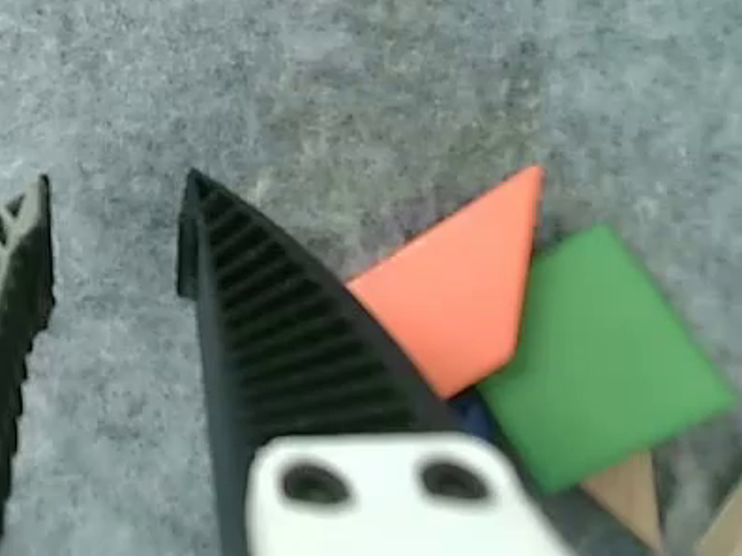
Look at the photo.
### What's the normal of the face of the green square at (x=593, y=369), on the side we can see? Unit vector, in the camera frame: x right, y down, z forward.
[-0.07, -0.12, -0.99]

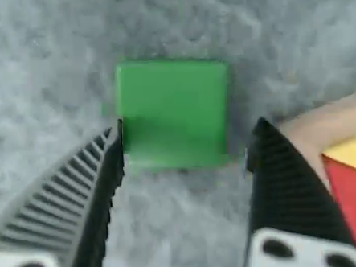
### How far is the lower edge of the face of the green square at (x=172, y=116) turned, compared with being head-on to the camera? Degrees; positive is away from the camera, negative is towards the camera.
17

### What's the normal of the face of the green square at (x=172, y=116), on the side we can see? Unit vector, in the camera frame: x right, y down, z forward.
[0.01, 0.34, -0.94]

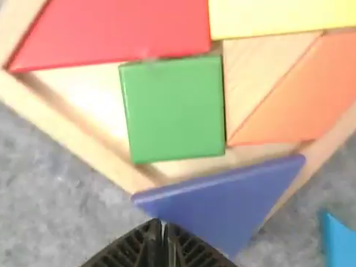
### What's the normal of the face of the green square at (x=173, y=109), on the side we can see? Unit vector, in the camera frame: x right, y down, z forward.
[-0.01, 0.20, -0.98]

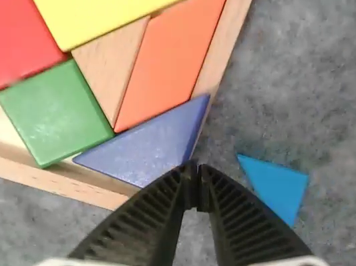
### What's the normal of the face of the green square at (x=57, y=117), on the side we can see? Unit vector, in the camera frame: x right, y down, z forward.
[-0.07, 0.23, -0.97]

